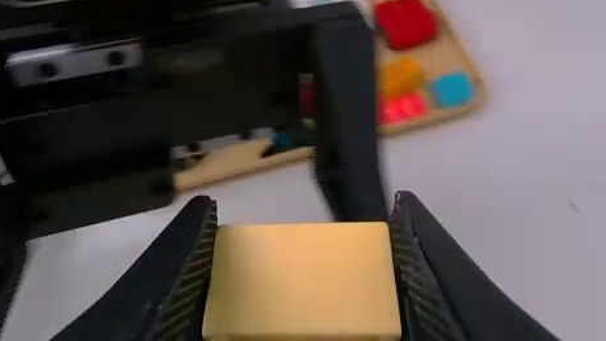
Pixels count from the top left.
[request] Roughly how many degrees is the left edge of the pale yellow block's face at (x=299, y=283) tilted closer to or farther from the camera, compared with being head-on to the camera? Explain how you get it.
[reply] Normal (right, down, forward): [-0.05, -0.54, -0.84]
Result: farther by 3°
